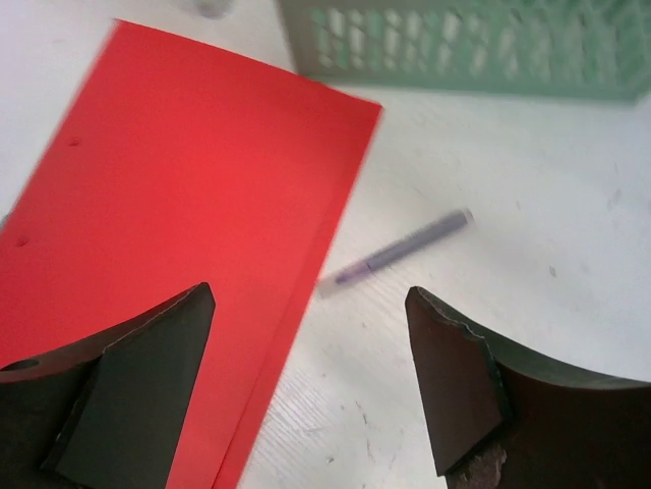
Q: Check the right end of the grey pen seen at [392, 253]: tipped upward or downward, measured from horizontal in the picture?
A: Upward.
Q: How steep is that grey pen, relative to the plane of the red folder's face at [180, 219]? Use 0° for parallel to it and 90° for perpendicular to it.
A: 3°.
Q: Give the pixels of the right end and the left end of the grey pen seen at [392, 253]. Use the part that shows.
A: [470, 213] and [318, 291]
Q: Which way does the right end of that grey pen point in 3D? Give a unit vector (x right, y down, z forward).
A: [0.89, -0.46, -0.01]
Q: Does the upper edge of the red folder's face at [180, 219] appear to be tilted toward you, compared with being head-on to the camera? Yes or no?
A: No.
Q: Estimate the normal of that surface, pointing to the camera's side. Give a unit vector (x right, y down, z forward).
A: [-0.05, -0.21, -0.98]
